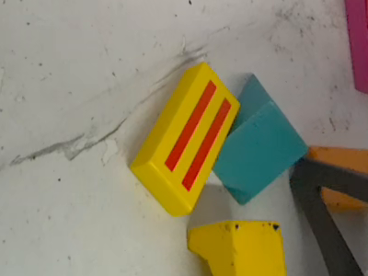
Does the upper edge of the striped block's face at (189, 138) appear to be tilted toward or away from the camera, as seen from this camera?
away

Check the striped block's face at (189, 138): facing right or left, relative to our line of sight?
right

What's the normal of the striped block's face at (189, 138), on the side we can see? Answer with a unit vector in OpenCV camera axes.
(0.62, -0.21, -0.76)

